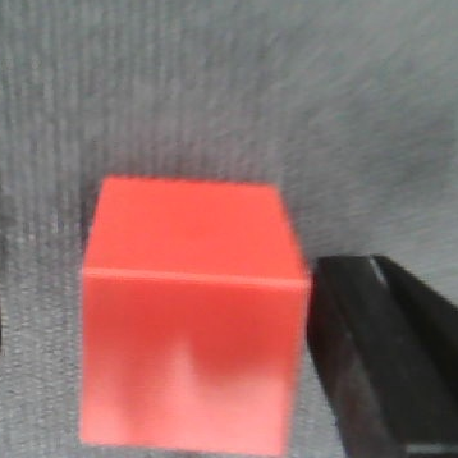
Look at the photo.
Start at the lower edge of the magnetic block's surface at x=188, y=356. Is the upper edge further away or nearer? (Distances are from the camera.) Nearer.
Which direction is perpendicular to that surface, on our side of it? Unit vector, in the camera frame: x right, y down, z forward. x=0.02, y=0.45, z=-0.89
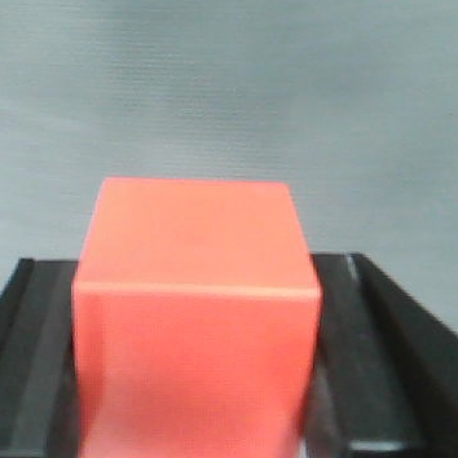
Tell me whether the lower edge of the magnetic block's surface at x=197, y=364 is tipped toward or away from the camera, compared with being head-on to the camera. Away.
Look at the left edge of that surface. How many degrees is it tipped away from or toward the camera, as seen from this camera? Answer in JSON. {"direction": "toward", "degrees": 1}
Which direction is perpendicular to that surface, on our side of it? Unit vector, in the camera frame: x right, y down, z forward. x=0.06, y=0.51, z=-0.86
